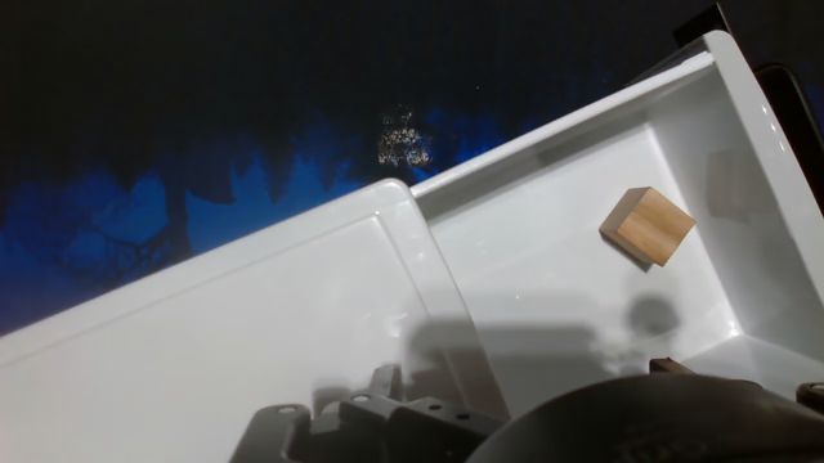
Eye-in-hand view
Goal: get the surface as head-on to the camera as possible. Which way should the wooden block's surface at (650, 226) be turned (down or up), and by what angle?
turn it 1 degree up
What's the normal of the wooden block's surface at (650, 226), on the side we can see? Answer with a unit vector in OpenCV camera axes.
x=0.00, y=0.02, z=-1.00
